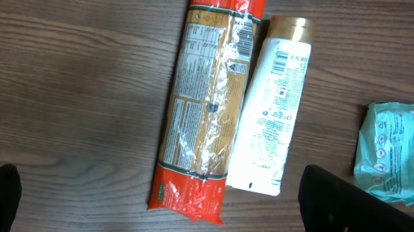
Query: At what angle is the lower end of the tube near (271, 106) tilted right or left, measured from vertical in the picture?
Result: 14° left
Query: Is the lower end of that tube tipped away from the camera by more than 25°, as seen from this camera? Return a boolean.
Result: false
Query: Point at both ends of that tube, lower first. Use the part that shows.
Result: (248, 193) and (293, 17)
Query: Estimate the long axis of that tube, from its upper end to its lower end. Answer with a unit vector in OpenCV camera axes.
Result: [-0.19, 0.94, 0.30]
